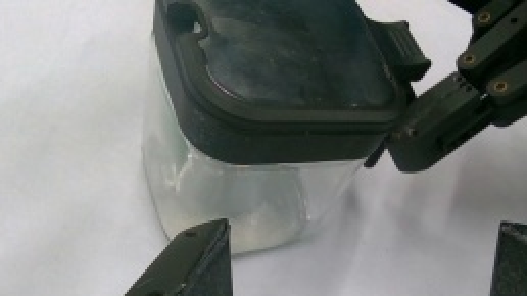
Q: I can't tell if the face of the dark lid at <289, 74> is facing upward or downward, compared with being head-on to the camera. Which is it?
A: upward
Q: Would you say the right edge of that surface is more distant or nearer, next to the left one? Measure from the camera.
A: more distant
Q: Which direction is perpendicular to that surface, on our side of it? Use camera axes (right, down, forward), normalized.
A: [0.26, -0.61, -0.75]
